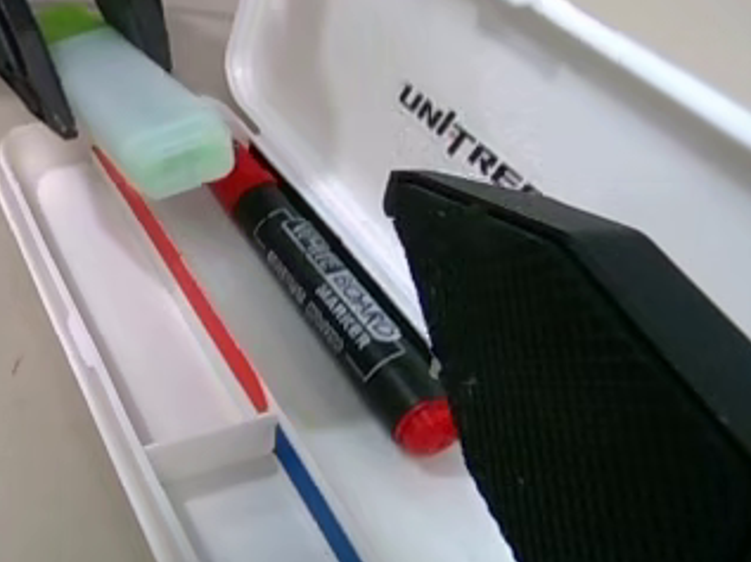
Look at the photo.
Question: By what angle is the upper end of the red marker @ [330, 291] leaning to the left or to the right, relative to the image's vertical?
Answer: 35° to the left

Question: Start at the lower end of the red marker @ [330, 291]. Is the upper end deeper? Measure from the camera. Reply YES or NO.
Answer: YES

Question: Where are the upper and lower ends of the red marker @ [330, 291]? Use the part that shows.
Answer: [229, 149] and [442, 450]

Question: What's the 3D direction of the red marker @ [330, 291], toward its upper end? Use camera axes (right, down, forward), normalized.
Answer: x=-0.48, y=-0.67, z=0.56

